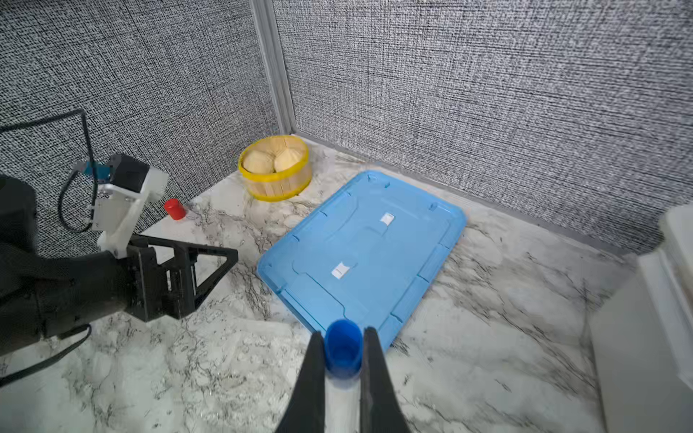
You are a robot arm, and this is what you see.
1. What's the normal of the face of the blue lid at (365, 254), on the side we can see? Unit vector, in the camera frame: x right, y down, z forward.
[-0.06, -0.69, -0.72]
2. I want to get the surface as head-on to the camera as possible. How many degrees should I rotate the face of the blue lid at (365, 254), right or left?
0°
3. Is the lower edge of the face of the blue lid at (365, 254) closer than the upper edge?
yes
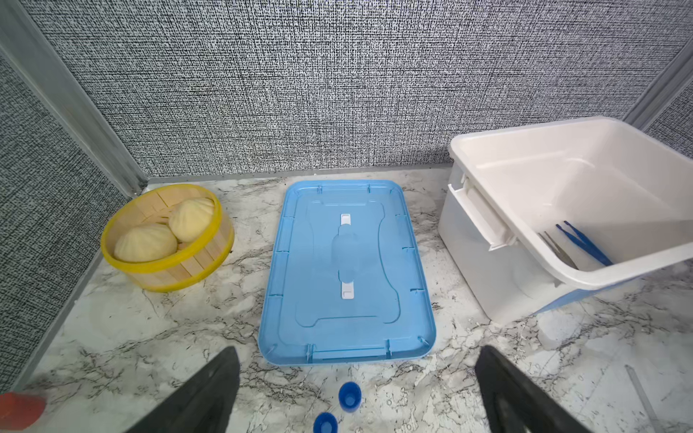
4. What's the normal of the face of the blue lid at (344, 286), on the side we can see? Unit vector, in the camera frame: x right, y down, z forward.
[0.01, -0.67, -0.75]
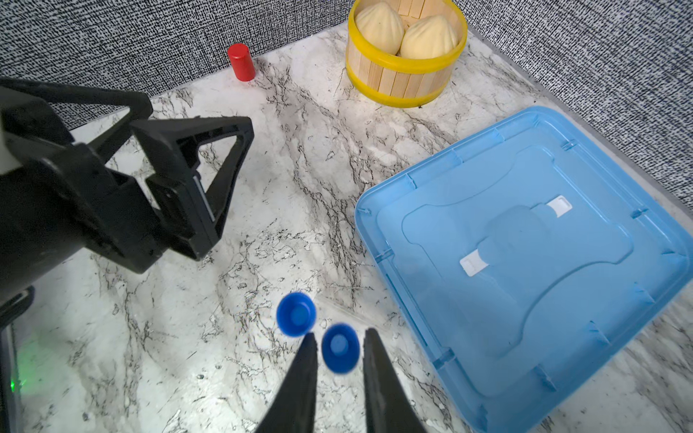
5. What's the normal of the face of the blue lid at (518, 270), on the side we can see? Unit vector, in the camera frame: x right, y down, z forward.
[0.07, -0.37, -0.93]
